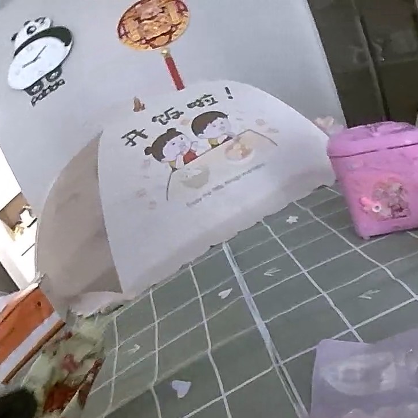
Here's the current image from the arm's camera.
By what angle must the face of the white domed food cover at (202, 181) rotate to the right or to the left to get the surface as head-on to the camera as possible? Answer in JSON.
{"turn": "none", "degrees": 0}
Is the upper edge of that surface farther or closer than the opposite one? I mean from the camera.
Farther.
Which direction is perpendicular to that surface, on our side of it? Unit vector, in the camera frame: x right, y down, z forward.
x=0.01, y=-0.39, z=-0.92
